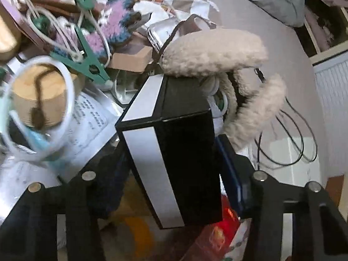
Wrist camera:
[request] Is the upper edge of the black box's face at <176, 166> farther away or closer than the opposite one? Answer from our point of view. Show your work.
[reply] Normal (right, down, forward): [0.02, 0.48, -0.88]
Result: closer
